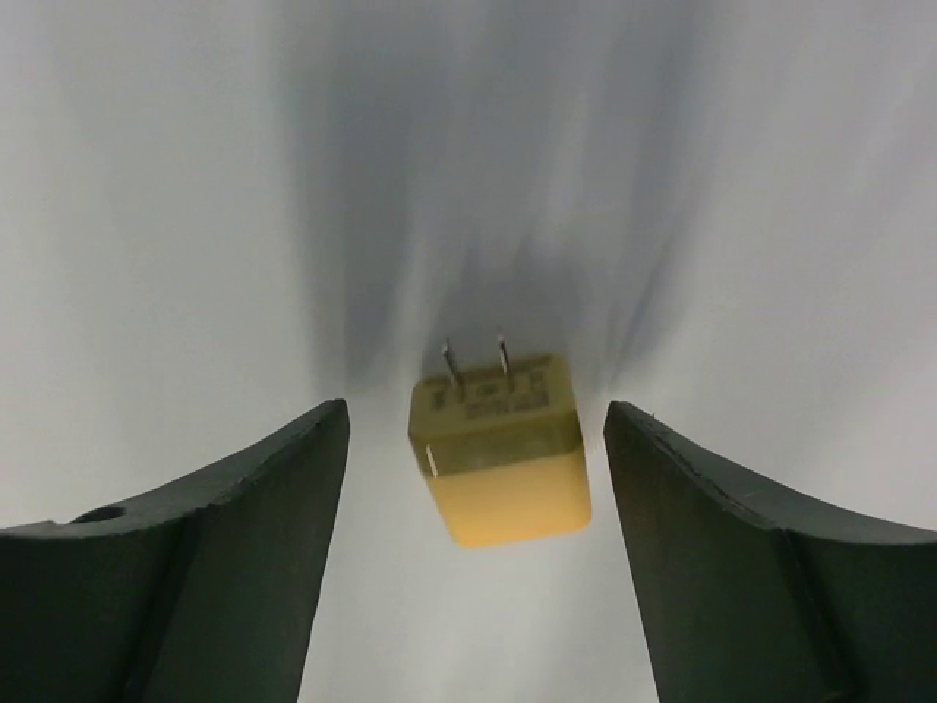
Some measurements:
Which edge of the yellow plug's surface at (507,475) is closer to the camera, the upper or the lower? upper
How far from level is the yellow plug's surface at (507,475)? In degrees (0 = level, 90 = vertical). 10 deg
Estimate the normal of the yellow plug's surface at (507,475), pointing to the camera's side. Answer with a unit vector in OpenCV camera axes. [-0.03, 0.42, -0.91]
